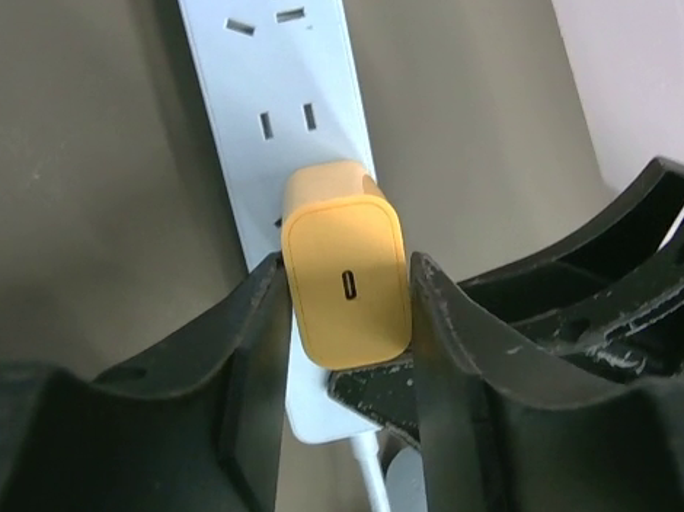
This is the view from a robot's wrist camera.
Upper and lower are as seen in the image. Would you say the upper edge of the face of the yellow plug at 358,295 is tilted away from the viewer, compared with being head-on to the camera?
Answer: No.
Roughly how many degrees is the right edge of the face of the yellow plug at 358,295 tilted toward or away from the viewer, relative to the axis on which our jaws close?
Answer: Away from the viewer by 6 deg.
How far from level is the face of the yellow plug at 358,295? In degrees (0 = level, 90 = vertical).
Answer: 42 deg.
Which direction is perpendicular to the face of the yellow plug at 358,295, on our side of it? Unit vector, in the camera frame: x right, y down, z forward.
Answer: [0.07, 0.36, -0.93]
